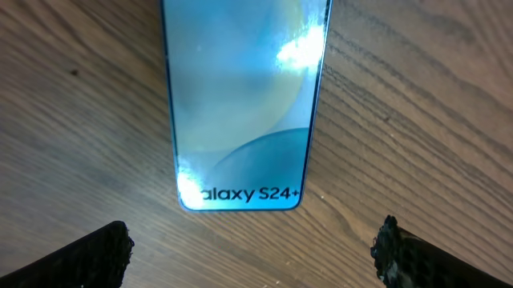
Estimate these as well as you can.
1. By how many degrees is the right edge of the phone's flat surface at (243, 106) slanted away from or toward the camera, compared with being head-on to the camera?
away by 2°
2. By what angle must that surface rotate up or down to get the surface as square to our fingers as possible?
0°
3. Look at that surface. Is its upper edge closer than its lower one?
yep
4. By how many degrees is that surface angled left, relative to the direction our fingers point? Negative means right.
-5
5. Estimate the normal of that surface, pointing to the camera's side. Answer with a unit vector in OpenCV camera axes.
(0.07, 0.43, -0.90)
